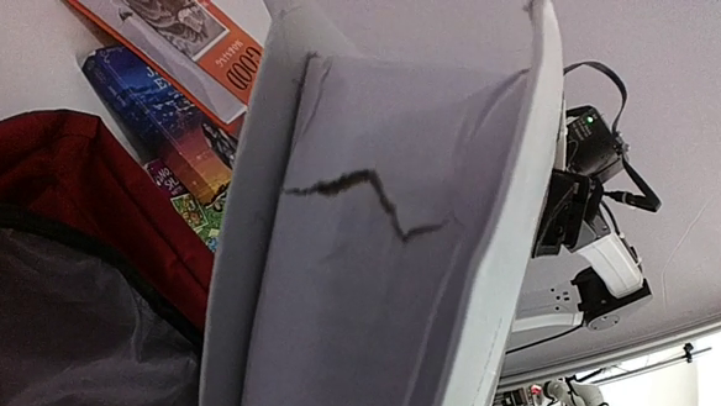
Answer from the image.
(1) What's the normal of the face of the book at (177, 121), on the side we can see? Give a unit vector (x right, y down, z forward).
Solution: (0.76, -0.47, -0.44)
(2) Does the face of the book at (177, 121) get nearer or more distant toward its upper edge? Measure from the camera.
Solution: more distant
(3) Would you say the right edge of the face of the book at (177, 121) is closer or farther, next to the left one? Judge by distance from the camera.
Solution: farther
